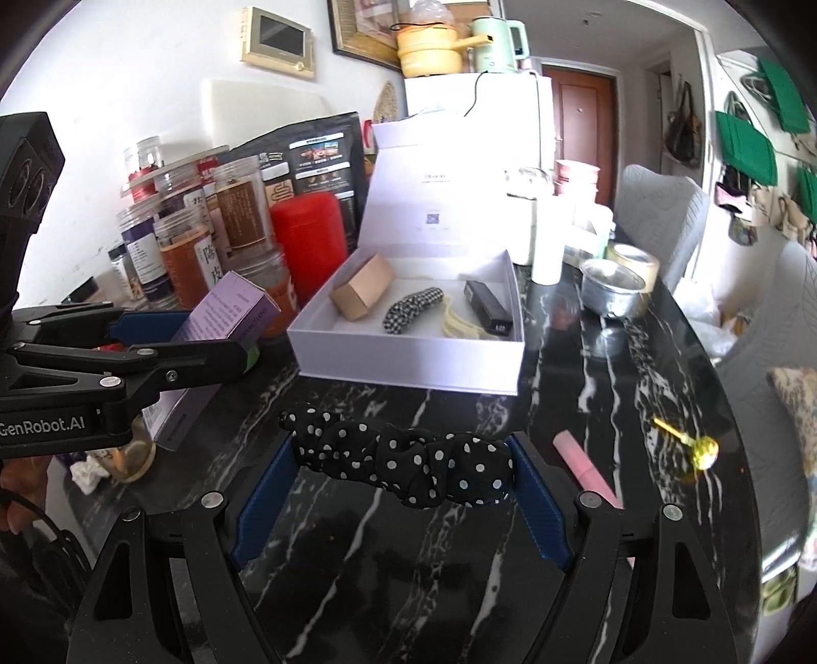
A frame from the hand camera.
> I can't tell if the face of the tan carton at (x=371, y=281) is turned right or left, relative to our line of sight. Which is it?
right
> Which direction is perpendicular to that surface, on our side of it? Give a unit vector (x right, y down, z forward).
(0.79, -0.30, -0.53)
